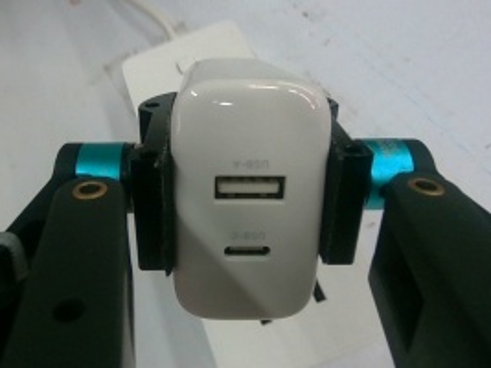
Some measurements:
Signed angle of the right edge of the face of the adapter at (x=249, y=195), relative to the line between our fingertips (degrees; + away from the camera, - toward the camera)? -2
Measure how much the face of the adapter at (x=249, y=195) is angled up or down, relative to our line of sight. Down by 24°.
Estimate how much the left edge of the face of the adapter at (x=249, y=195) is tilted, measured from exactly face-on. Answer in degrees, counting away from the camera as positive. -5
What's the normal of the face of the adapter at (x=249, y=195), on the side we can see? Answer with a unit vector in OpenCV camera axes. [0.08, 0.37, -0.92]
